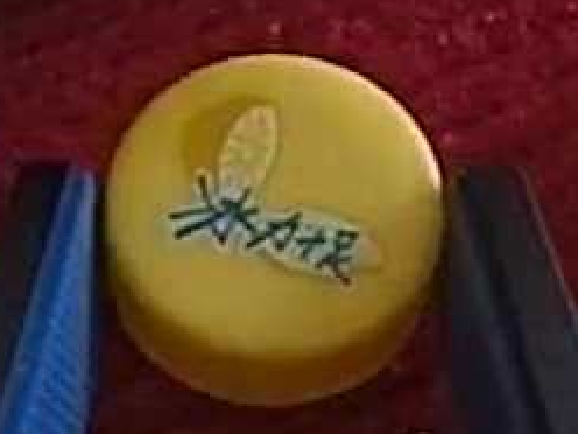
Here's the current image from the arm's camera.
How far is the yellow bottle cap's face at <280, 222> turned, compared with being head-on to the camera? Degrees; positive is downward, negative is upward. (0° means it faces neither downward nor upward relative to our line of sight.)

-20

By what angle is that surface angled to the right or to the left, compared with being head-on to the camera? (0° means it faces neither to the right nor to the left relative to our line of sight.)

5 degrees to the right

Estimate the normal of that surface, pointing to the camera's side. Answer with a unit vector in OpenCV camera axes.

x=0.09, y=-0.34, z=-0.94

